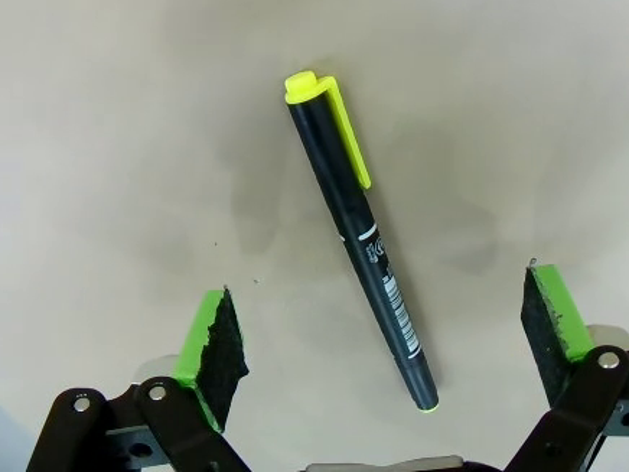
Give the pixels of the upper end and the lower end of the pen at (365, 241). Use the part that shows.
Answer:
(302, 72) and (429, 411)
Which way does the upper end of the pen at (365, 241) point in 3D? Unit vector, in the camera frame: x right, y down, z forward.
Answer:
[-0.34, -0.80, -0.49]
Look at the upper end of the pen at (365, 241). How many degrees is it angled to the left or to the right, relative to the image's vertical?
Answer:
to the left by 21°
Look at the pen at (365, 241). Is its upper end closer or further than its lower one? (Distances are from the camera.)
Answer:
closer
